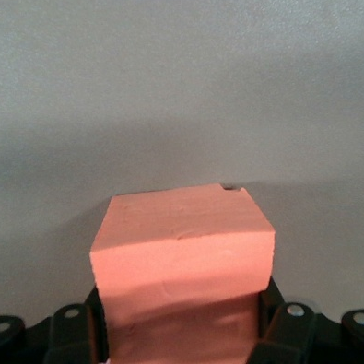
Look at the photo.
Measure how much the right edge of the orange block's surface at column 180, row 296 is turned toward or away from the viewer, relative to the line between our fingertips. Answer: 7° away.
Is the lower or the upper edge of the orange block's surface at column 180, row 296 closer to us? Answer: Upper.
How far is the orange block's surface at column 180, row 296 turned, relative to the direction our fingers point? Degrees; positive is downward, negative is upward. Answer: 9
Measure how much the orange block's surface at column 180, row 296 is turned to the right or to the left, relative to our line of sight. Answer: 4° right.
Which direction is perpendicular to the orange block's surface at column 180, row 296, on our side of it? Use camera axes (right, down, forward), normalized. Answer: (0.06, 0.36, -0.93)
